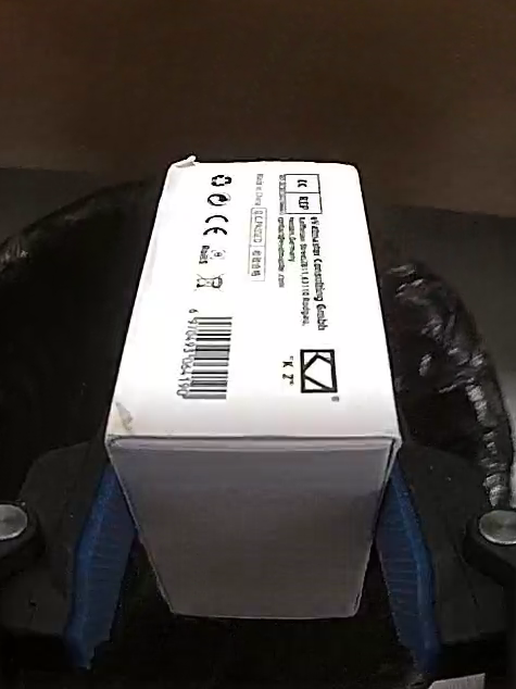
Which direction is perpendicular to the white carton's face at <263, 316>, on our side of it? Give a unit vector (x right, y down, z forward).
[-0.02, -0.67, -0.74]
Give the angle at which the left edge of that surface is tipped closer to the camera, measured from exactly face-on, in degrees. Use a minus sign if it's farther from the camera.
-1
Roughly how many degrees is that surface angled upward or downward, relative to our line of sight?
45 degrees upward
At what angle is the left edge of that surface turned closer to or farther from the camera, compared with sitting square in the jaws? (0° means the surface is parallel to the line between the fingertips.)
1 degree farther from the camera
